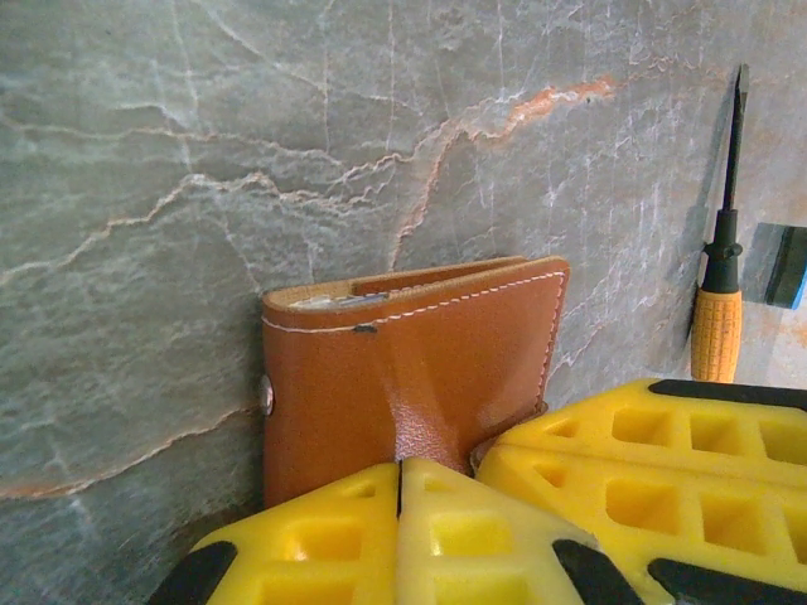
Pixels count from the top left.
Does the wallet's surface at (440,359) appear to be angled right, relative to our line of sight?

yes

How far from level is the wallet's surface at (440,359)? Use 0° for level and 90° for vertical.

1°

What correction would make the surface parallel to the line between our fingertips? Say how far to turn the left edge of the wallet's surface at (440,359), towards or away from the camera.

turn it away from the camera by 44°

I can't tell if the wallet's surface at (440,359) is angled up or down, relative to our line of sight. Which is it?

down

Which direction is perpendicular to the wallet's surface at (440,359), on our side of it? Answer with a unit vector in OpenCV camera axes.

[0.69, 0.24, -0.68]

